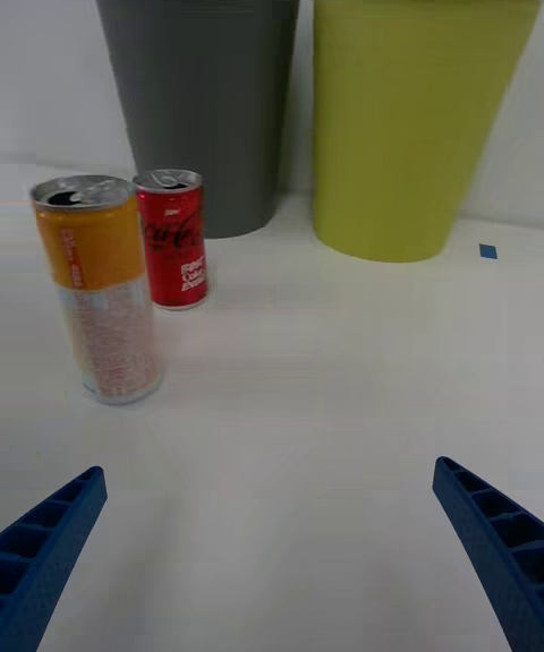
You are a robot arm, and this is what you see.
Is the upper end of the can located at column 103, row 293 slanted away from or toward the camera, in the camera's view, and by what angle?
Toward by 31°
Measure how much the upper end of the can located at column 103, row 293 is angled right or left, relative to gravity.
0°
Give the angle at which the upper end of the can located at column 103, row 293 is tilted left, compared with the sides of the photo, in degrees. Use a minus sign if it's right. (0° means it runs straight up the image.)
12
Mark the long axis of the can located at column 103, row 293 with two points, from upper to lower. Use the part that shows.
column 79, row 175 and column 126, row 402
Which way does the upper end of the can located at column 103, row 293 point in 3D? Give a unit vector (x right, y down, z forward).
x=0.05, y=-0.82, z=-0.57
